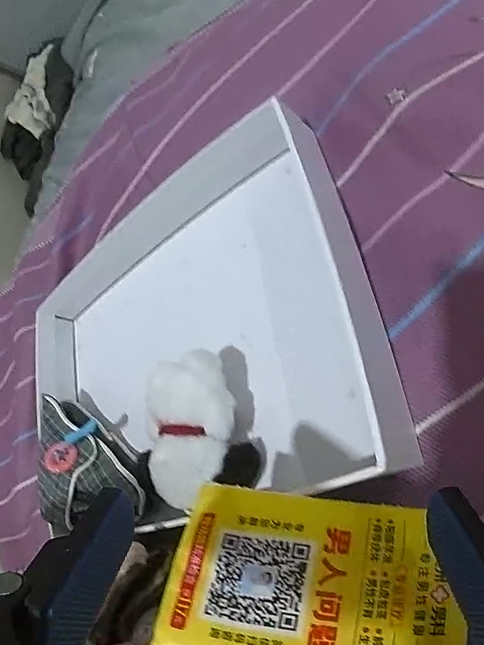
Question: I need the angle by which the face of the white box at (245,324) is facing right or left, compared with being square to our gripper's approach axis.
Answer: left by 40°

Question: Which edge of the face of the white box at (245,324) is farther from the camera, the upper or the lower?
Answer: the upper edge

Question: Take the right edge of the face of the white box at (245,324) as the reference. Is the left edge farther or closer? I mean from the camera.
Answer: farther

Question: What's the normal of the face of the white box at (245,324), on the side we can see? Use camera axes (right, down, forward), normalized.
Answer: [-0.66, -0.23, -0.72]

